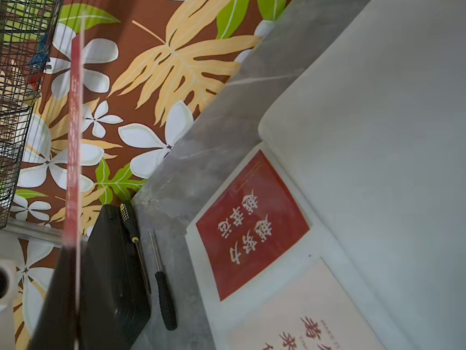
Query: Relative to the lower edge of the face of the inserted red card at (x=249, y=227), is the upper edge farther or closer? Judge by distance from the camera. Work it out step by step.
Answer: Normal (right, down, forward): [-0.78, -0.17, -0.60]
Result: Farther
